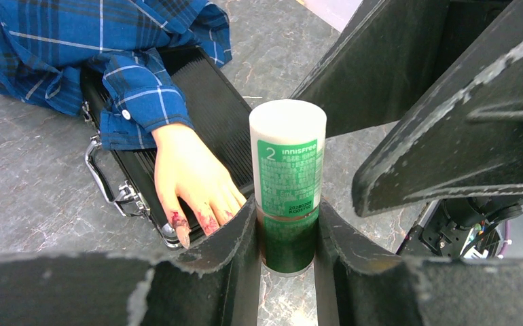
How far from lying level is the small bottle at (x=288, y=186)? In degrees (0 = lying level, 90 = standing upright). 63°
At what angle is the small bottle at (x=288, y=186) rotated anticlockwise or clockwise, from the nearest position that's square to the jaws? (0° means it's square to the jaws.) clockwise by 1°
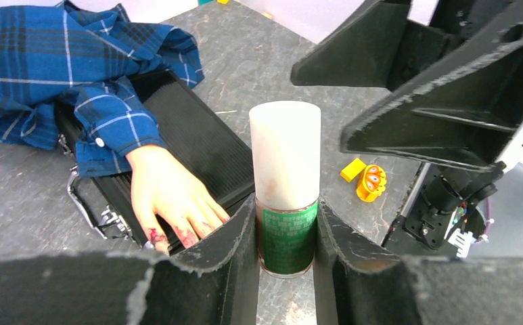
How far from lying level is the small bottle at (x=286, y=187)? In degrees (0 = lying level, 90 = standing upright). 61°
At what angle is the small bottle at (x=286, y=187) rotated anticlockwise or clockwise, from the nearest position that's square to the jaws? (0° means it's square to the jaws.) clockwise by 1°
